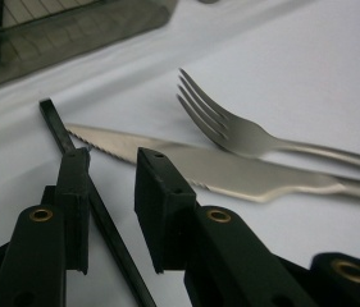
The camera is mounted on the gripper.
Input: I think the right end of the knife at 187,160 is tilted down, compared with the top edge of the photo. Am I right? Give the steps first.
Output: Ends: right 357,203; left 65,128
Result: yes
